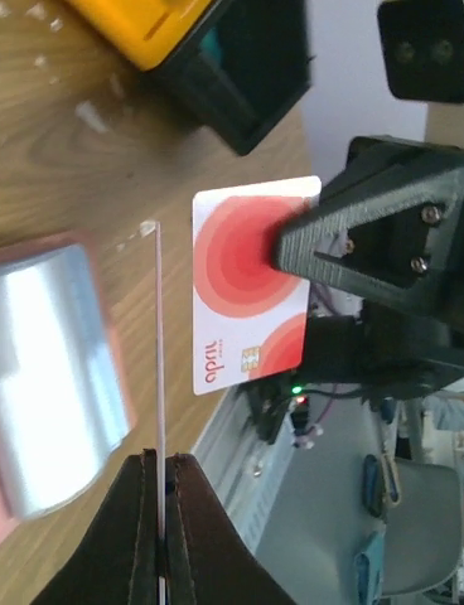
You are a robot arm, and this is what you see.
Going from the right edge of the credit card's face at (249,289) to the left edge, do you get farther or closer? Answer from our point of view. closer
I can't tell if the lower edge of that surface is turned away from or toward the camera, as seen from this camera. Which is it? away
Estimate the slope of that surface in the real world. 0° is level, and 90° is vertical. 43°
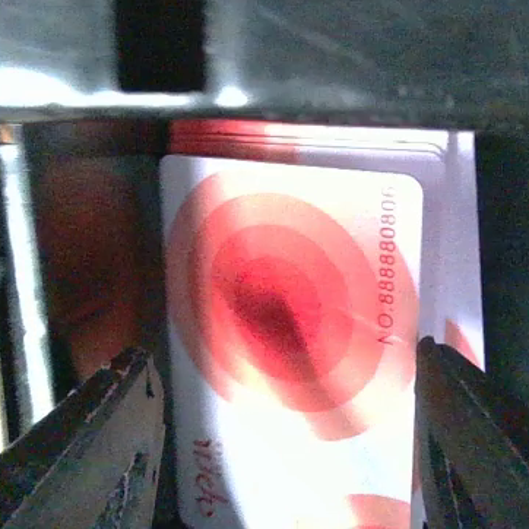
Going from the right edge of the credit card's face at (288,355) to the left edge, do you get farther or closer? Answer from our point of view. farther
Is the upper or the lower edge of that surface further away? lower
